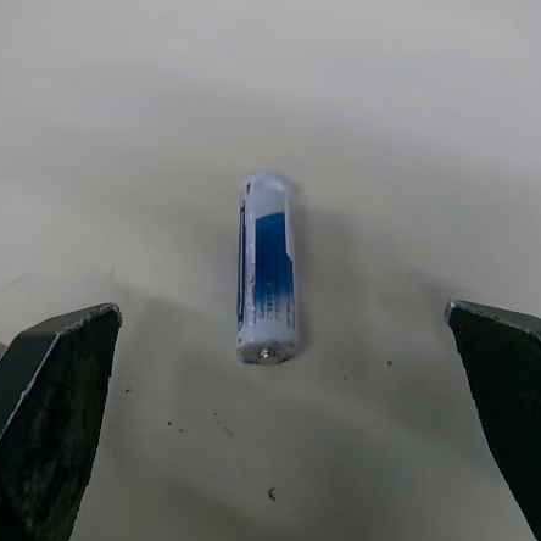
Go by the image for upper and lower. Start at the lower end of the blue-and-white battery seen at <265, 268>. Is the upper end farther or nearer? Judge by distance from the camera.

Farther.

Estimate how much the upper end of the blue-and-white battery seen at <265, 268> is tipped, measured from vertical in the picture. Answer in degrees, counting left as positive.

1

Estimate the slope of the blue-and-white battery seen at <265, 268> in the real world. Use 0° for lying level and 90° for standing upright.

2°.

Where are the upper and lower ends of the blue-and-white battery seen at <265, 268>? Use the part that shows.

<262, 172> and <267, 363>

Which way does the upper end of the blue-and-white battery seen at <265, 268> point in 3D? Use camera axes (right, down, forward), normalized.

[-0.03, -0.82, 0.58]

